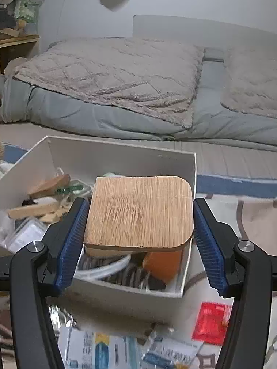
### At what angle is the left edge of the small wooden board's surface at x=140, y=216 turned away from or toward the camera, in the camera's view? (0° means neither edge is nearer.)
2 degrees away from the camera

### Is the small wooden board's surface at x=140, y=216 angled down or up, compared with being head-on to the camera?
up

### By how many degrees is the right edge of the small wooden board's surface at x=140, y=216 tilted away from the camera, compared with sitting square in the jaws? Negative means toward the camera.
-2

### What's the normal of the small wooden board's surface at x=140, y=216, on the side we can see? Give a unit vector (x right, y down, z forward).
[-0.05, -0.52, -0.85]

